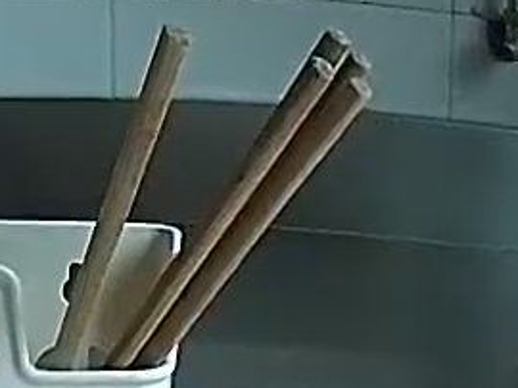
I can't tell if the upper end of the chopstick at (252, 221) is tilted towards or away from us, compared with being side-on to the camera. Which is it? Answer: Towards us.
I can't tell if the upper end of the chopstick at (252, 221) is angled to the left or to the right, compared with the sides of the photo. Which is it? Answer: To the right.
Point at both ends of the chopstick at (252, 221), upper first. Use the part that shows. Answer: (370, 64) and (133, 378)
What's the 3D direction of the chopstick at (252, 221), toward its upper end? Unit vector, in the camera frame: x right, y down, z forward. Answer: (0.51, -0.69, -0.51)
